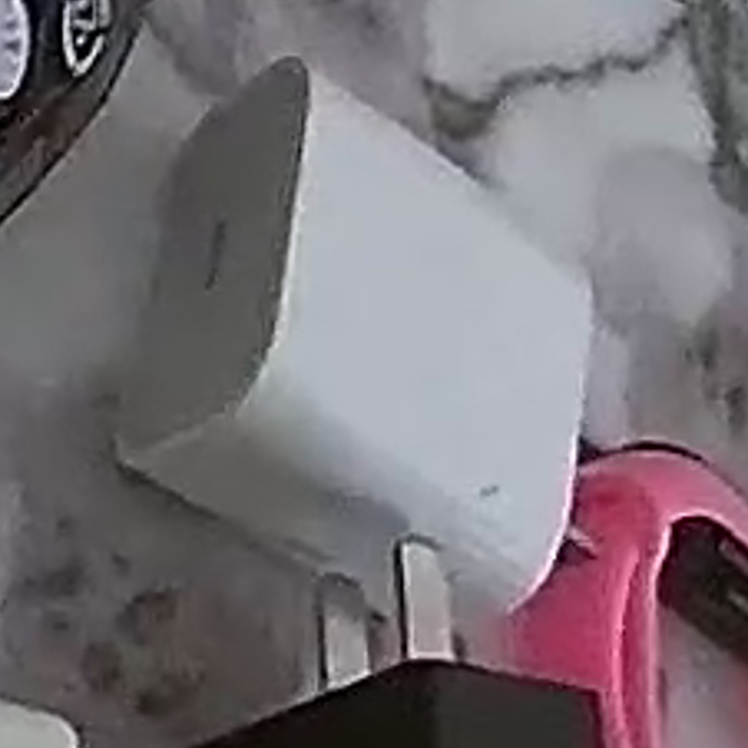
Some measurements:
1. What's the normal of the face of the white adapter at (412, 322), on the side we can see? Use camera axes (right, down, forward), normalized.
[0.66, -0.27, -0.70]
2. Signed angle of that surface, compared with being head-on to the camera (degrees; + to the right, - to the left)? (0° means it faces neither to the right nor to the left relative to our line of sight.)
44
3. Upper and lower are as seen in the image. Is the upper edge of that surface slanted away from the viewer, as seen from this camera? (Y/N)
Y
